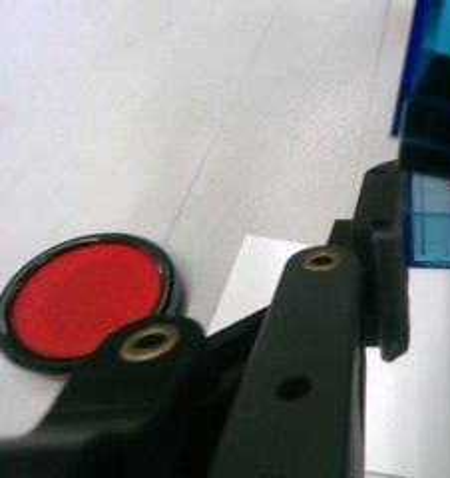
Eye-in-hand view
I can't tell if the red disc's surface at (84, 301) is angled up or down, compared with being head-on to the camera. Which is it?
up
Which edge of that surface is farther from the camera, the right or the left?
left
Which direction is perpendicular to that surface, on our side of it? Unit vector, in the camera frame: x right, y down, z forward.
(-0.19, -0.56, -0.81)
